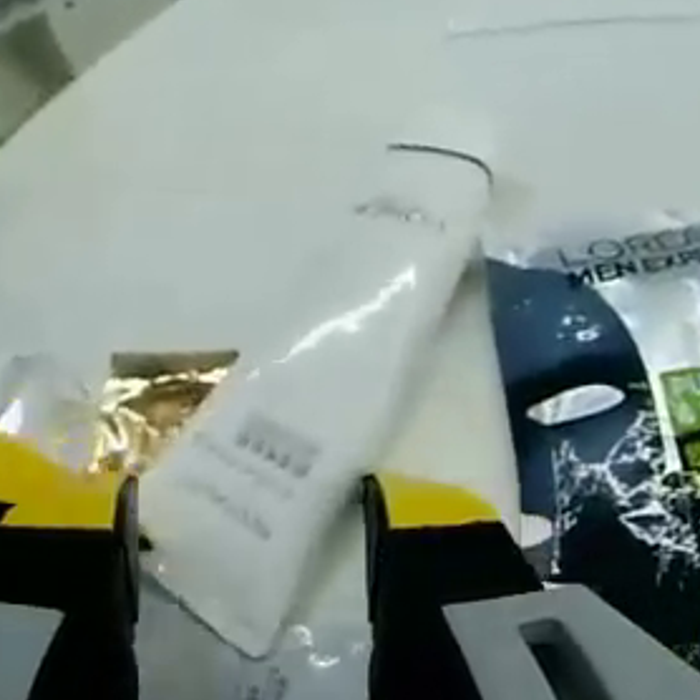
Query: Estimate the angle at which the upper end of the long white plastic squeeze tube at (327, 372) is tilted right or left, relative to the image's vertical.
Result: 30° right
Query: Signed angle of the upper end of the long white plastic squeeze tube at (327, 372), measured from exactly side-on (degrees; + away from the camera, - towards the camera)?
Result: 23
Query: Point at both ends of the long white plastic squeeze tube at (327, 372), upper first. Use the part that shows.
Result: (461, 118) and (172, 611)
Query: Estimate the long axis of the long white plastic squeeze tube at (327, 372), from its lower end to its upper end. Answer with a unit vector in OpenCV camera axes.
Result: (0.46, -0.82, 0.34)
